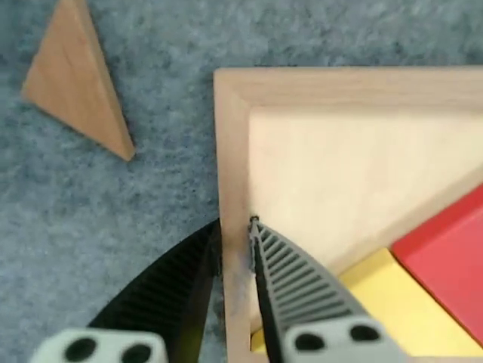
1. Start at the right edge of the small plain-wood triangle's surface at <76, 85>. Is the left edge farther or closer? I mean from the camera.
Farther.
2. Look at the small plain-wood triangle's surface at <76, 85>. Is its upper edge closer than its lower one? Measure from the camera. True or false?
True.
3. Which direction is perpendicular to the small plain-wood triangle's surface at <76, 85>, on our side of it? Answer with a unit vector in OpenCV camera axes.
[-0.15, 0.49, -0.86]
